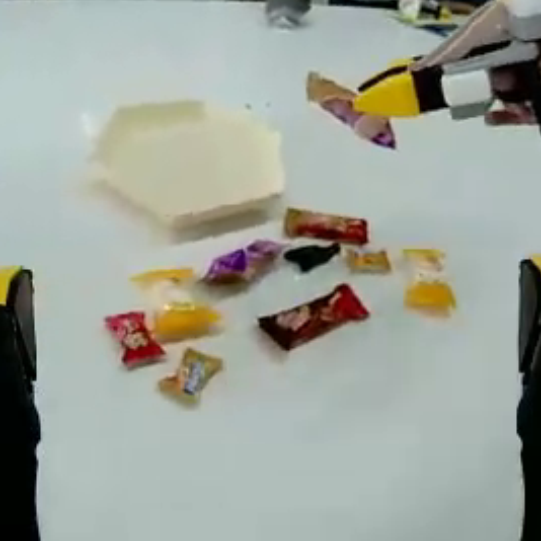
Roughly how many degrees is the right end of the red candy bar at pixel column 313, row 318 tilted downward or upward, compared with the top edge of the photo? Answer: Up by 23 deg
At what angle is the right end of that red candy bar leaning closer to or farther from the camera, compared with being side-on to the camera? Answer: Farther by 34 deg
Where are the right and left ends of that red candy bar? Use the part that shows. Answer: column 361, row 296 and column 264, row 338
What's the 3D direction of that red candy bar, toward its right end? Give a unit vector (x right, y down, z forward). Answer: x=0.82, y=-0.26, z=0.50
